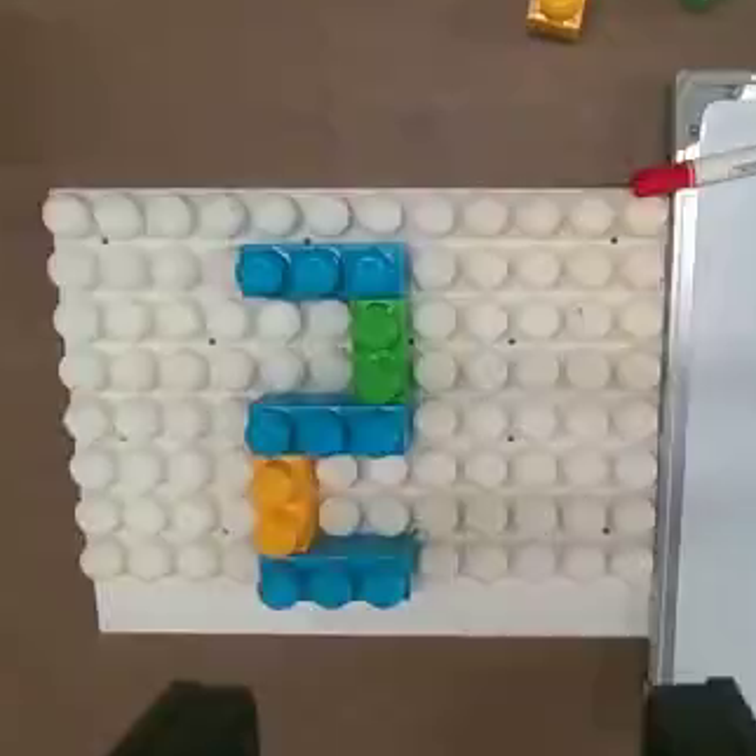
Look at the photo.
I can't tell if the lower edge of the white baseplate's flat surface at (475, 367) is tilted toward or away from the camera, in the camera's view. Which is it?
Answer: away from the camera
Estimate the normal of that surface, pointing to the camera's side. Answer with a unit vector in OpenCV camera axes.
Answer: (-0.15, 0.18, -0.97)
